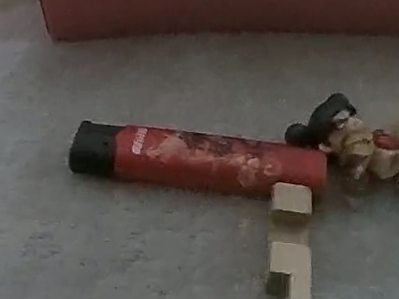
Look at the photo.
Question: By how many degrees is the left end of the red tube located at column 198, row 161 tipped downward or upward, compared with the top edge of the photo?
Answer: 6 degrees upward

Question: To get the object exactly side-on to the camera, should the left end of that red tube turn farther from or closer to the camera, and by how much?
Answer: Turn it 4 degrees closer to the camera

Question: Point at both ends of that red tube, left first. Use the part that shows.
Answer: column 69, row 148 and column 326, row 177

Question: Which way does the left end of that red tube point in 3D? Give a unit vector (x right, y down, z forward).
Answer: (-0.99, -0.11, 0.06)

